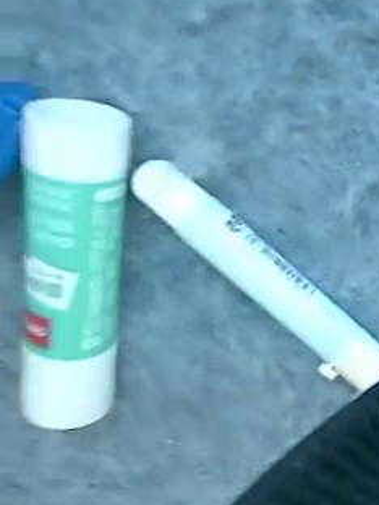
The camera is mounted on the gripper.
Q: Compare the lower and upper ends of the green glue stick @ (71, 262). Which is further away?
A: lower
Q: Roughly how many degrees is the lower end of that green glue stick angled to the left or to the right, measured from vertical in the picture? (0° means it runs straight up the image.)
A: left by 1 degree
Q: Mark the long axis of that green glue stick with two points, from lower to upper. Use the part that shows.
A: (68, 429) and (75, 99)
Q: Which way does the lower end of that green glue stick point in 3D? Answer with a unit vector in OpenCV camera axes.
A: [-0.07, 0.88, 0.48]
